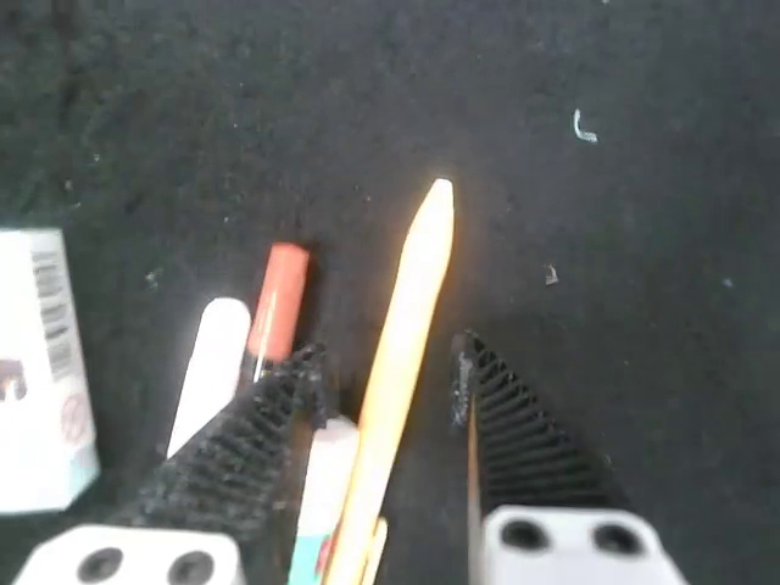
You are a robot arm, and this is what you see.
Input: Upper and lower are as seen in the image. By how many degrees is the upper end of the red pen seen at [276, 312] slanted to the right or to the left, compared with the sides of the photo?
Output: 14 deg right
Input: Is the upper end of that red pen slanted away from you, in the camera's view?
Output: No
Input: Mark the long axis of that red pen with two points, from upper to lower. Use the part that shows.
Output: [294, 244] and [258, 382]
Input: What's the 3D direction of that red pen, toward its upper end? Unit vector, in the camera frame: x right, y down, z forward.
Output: x=0.26, y=-0.96, z=-0.09
